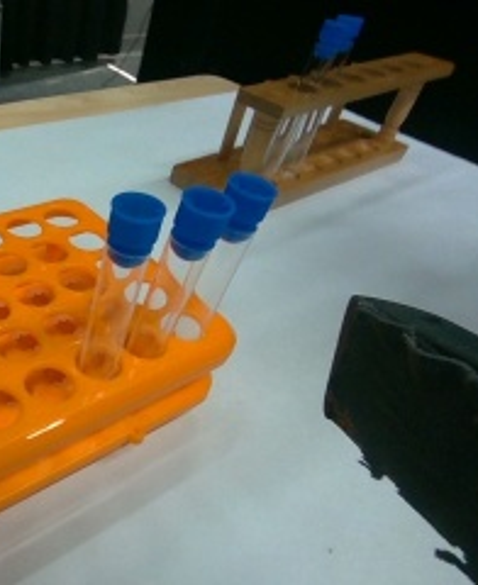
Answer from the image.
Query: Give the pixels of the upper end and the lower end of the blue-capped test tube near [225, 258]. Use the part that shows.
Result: [264, 176] and [188, 336]
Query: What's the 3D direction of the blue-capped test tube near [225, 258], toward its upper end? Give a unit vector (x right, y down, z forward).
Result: x=0.35, y=-0.72, z=-0.60
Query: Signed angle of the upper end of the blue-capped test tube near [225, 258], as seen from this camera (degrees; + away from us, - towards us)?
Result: -35
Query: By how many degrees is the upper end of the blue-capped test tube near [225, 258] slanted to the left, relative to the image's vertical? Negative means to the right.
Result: -25
